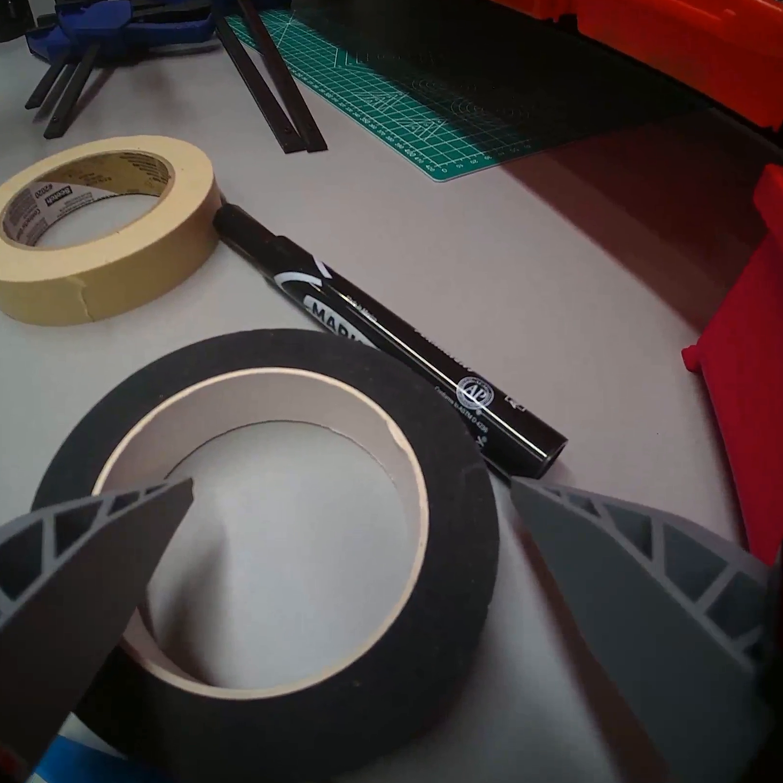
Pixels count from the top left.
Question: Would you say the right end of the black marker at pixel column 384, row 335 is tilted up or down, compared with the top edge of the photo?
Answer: down

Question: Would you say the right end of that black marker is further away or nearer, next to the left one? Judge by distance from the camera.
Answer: nearer

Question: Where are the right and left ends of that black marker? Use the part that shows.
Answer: column 556, row 459 and column 215, row 213

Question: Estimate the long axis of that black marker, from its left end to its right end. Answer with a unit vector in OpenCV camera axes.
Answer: [0.72, 0.57, -0.39]

